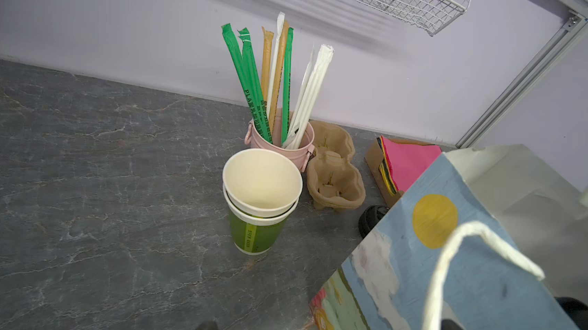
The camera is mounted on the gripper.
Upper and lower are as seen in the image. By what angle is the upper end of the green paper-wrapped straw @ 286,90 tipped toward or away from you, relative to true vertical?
31° away
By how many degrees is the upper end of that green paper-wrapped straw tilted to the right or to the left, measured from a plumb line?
12° left
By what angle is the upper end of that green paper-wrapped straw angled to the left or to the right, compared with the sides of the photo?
2° right
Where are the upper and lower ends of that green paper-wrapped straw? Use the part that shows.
289,27 and 284,144
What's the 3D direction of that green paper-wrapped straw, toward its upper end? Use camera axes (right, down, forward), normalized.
(0.06, -0.98, -0.21)
